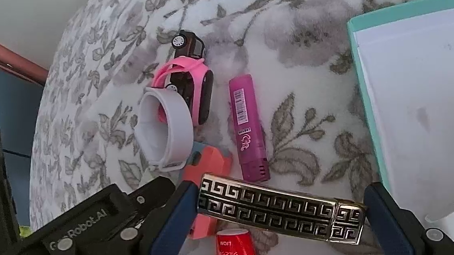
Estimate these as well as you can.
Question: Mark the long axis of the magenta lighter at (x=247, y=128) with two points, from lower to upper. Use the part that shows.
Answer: (x=257, y=182) and (x=238, y=75)

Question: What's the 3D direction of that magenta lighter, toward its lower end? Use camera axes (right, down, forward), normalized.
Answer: x=0.14, y=0.94, z=-0.32

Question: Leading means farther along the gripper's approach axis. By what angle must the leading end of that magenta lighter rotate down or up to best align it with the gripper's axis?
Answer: Turn it down by 55°

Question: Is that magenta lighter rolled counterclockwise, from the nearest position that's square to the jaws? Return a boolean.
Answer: True

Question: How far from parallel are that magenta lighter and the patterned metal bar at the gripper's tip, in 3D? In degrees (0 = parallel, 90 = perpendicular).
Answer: 65°

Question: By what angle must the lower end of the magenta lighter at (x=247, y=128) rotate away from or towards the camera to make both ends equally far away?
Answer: Turn it away from the camera by 19°

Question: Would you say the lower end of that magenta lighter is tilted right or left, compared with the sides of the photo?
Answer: Right

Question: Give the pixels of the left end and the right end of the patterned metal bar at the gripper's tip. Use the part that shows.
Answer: (x=198, y=190) and (x=363, y=226)

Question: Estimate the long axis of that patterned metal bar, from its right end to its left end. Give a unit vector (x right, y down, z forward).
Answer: x=-0.93, y=-0.20, z=0.30

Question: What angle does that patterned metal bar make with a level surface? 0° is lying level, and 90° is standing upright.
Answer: 18°

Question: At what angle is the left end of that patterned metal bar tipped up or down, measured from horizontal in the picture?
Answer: Up by 12°

